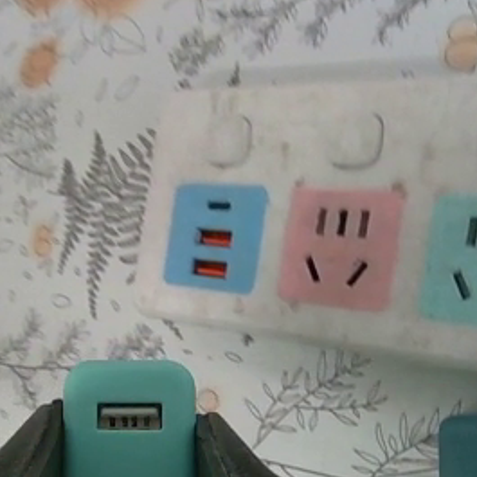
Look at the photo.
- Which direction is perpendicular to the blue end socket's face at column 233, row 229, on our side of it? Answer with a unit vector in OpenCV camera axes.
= x=-0.47, y=-0.15, z=-0.87
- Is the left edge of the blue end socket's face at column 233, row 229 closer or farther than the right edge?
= farther
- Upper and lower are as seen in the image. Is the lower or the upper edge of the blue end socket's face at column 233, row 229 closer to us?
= the lower edge
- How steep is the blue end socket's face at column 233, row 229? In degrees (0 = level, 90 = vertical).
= 0°
